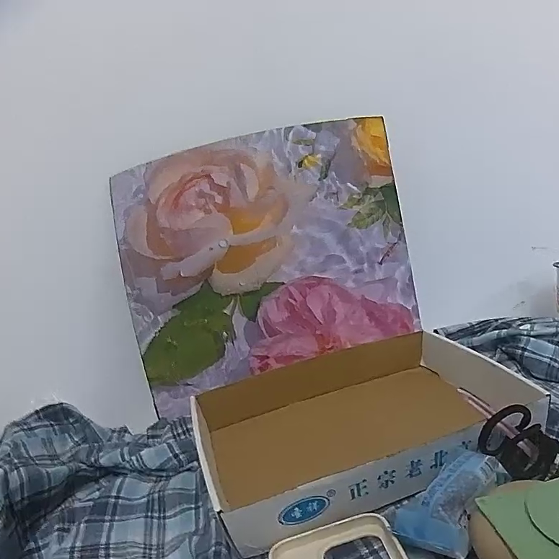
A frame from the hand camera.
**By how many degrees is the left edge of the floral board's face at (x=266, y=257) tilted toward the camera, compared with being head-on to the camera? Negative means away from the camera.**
1

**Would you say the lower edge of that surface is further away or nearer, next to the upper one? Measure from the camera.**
nearer

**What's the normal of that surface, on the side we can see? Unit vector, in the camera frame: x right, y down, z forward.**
[0.04, -0.11, -0.99]

